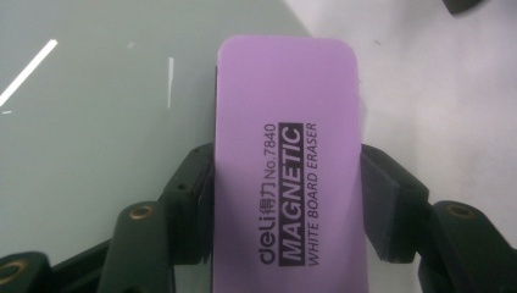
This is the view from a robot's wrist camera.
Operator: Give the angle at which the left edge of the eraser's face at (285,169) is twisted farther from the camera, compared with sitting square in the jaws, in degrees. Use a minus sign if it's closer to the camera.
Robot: -4
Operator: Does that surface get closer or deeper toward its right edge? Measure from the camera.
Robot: deeper
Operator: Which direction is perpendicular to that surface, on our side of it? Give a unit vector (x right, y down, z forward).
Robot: [0.08, -0.16, -0.98]
